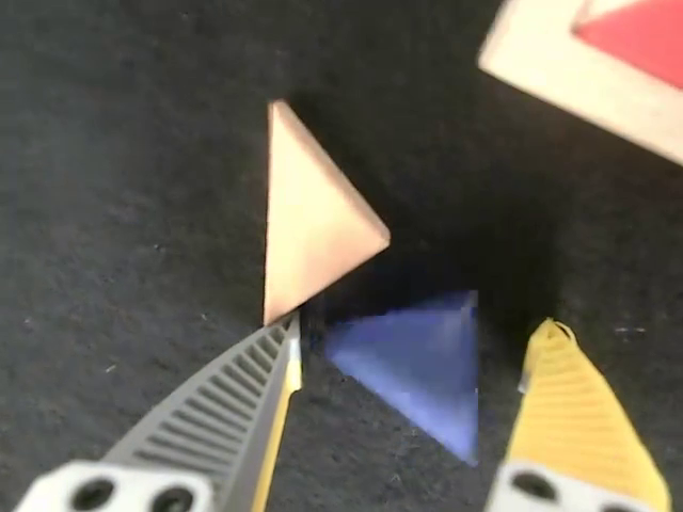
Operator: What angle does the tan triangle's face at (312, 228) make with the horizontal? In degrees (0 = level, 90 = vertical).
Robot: 7 degrees
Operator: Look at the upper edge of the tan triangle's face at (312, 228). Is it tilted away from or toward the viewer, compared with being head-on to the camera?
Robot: toward the viewer
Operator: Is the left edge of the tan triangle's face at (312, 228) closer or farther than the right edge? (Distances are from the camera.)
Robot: farther
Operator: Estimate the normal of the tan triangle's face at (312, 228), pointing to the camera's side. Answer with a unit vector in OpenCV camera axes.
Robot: x=-0.14, y=0.42, z=-0.90
